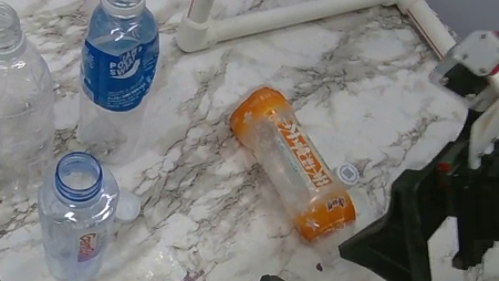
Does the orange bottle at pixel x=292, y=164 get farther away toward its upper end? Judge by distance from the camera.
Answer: yes
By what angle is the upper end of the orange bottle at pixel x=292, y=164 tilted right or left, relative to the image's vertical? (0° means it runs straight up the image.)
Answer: 34 deg left
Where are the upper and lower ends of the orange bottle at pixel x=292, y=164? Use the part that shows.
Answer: x=247, y=97 and x=337, y=232
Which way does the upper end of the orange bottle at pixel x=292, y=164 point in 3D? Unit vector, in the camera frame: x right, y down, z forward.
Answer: (-0.52, -0.78, 0.35)
